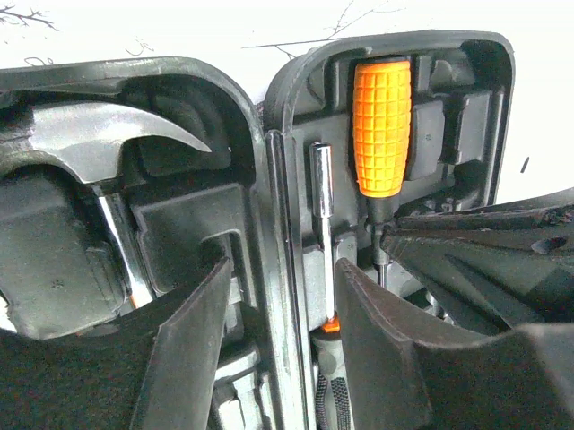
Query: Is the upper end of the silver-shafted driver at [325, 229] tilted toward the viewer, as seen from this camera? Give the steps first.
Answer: Ends: upper [319, 142]; lower [331, 319]
Axis, lower to upper (right, down, forward): x=-0.11, y=-0.90, z=-0.41
Result: yep
